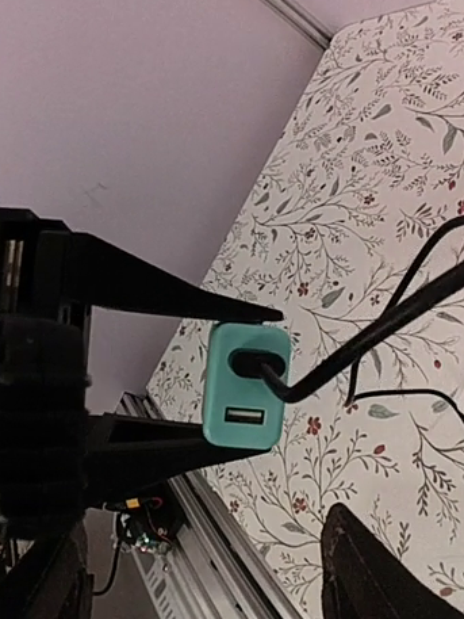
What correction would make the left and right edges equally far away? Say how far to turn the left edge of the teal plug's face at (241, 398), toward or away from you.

Turn it away from me by 6°.

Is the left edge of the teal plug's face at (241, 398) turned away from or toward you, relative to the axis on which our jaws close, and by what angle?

Toward by 1°.

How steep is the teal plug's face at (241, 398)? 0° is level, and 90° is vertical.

62°.

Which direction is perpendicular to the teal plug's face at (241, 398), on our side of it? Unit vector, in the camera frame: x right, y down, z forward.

[0.09, -0.02, -1.00]

